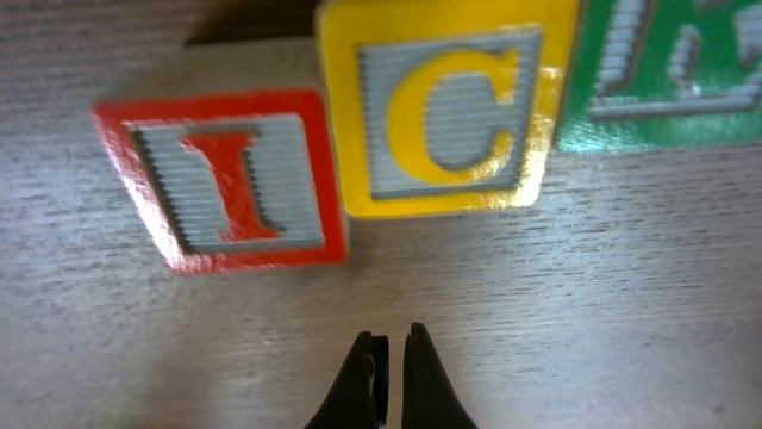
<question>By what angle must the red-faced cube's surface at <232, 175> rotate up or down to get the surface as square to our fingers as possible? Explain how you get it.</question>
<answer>Normal (right, down, forward): (0.04, 0.62, -0.78)
Fingers: (0.01, -0.44, 0.90)
Result: turn it 12 deg up</answer>
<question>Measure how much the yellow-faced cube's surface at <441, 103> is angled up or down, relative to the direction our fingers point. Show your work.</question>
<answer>Normal (right, down, forward): (0.03, 0.58, -0.81)
Fingers: (0.01, -0.44, 0.90)
Result: 9 deg down</answer>
